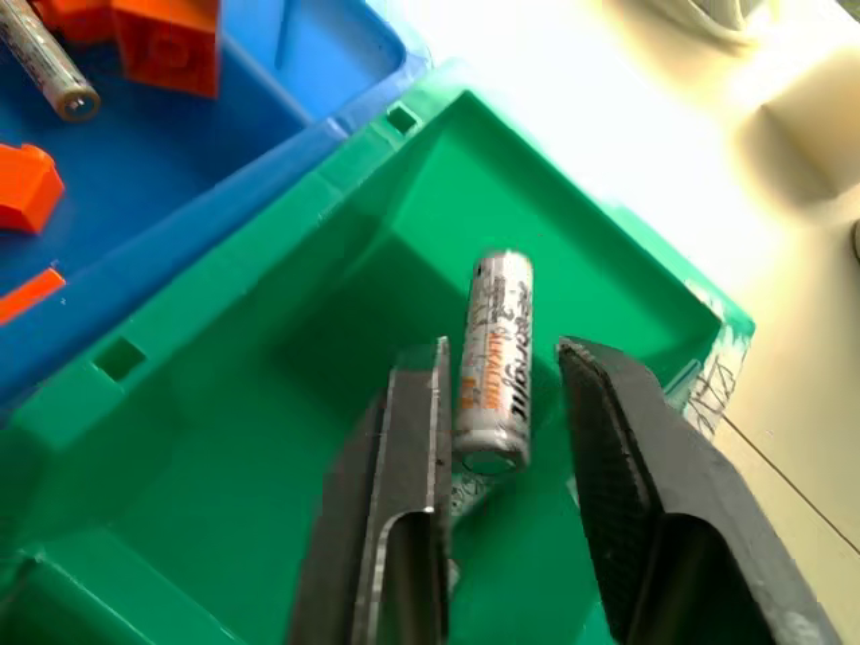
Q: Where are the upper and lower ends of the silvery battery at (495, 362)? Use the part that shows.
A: (501, 251) and (488, 475)
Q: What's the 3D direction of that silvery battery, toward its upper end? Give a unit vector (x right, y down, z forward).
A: [0.13, -0.61, 0.78]
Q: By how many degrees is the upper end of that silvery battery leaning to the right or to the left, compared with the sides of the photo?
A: right by 3 deg
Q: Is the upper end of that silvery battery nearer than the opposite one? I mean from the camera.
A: no
